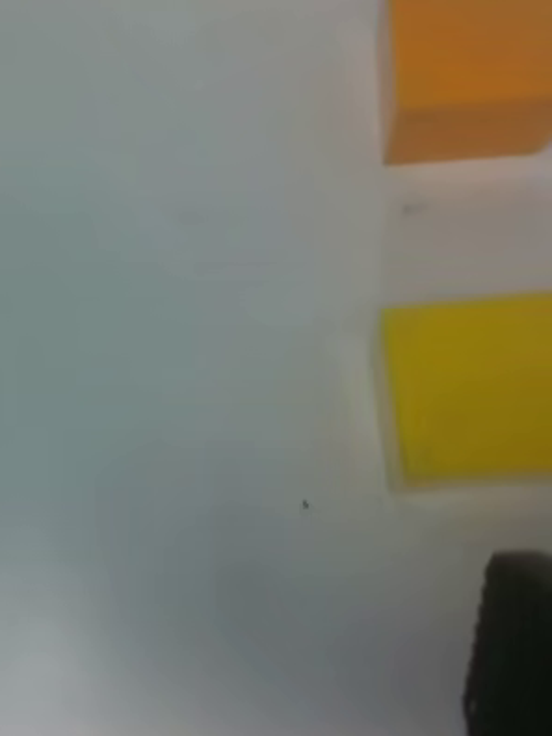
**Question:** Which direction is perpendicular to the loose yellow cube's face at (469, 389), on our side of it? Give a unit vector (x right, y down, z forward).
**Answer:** (-0.02, -0.20, -0.98)

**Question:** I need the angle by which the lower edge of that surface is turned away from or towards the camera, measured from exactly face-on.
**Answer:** Towards by 10°.

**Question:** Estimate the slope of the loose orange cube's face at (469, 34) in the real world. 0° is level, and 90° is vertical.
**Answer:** 1°.

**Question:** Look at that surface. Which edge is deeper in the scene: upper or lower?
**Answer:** Upper.

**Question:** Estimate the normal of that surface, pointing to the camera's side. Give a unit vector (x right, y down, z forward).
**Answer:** (0.01, -0.21, -0.98)

